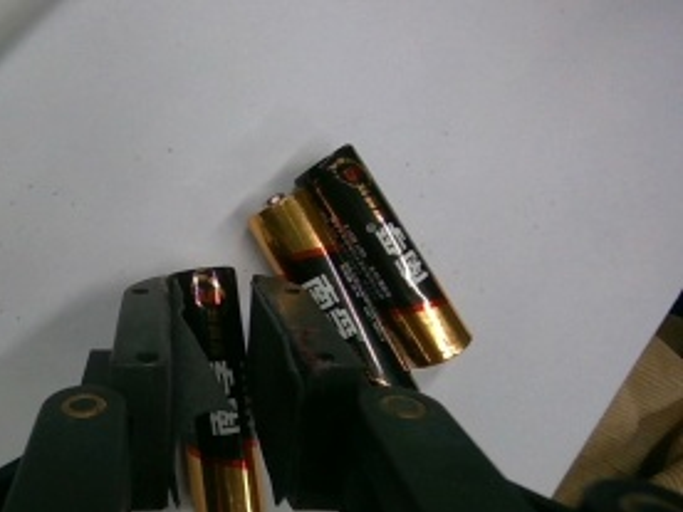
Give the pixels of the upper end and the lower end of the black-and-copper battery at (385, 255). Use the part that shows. (327, 157) and (446, 359)
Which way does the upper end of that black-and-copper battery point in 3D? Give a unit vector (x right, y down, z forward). [-0.49, -0.86, -0.13]
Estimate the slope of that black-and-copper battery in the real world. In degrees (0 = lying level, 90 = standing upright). 0 deg
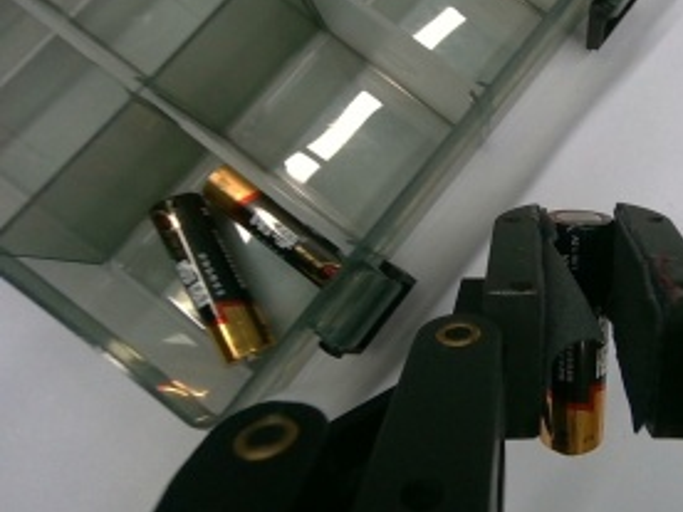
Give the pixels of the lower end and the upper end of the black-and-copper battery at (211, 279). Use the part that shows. (248, 358) and (173, 196)
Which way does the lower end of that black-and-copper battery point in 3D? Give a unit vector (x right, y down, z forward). [0.42, 0.88, -0.21]
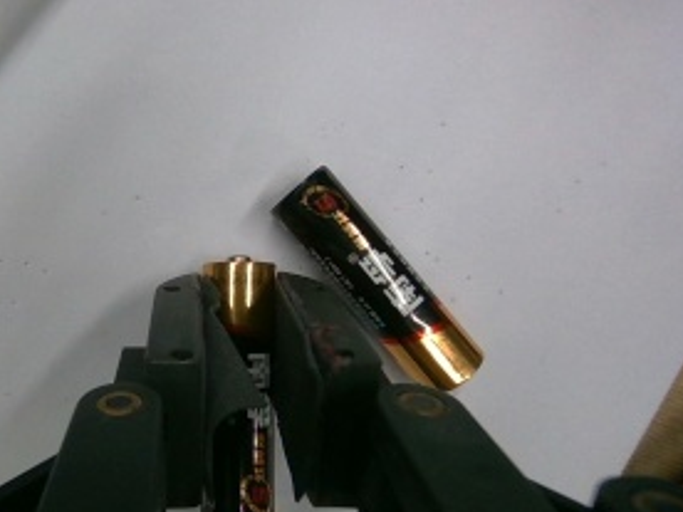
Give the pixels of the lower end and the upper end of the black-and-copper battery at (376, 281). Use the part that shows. (460, 384) and (298, 186)
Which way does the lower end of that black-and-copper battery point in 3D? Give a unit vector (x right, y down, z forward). [0.62, 0.78, 0.13]
